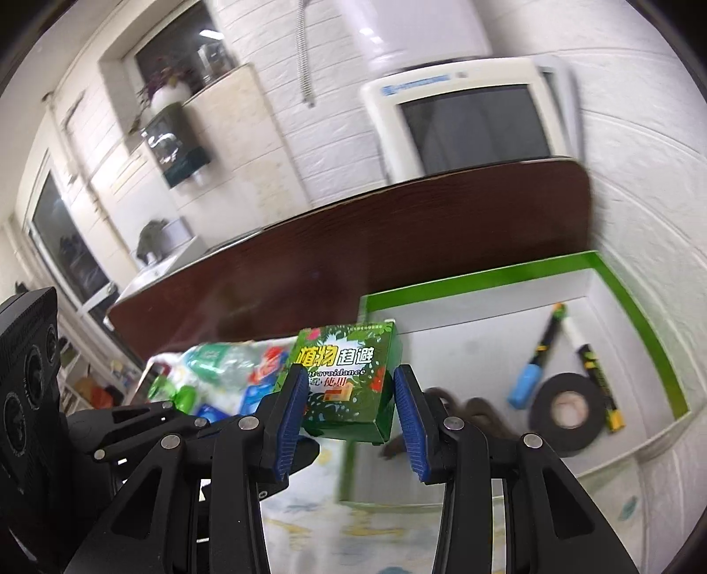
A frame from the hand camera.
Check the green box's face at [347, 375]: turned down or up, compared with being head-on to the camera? up
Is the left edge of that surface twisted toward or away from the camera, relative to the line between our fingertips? away
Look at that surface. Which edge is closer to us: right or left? right
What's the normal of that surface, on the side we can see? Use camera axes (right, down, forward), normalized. [-0.29, -0.67, -0.69]
